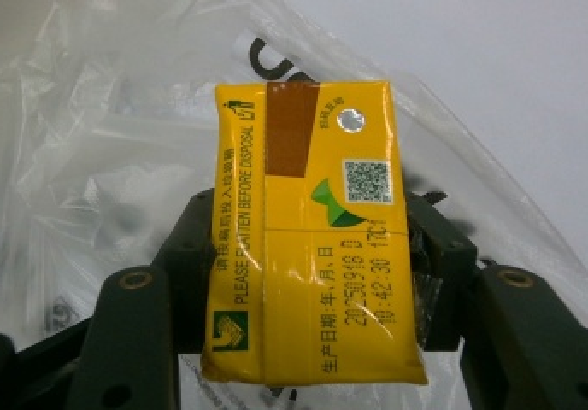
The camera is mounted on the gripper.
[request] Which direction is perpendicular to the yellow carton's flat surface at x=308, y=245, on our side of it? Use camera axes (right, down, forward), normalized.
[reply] x=0.00, y=-0.30, z=-0.95
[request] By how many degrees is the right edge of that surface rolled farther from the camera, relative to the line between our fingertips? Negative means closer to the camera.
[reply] -2
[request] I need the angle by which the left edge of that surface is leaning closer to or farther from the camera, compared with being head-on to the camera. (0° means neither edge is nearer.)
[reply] 2° closer to the camera.
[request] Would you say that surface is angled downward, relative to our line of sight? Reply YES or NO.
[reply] NO
